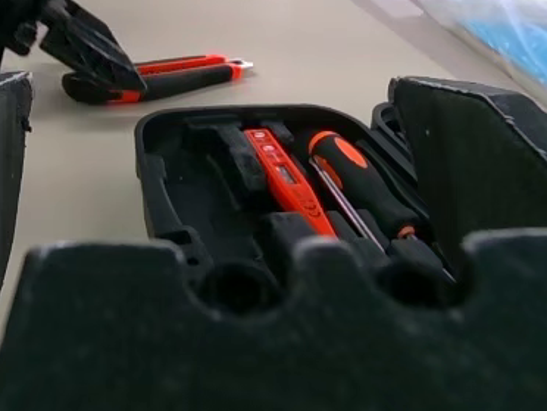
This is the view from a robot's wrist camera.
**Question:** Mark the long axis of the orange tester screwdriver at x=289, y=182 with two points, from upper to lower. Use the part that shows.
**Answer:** x=251, y=126 and x=329, y=241

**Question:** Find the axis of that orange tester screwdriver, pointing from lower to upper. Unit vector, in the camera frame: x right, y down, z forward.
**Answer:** (-0.38, -0.63, 0.68)

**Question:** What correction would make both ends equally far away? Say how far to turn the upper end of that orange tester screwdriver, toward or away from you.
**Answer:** turn it 45° toward me

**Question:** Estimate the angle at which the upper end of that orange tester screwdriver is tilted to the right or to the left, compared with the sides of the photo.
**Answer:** 34° to the left

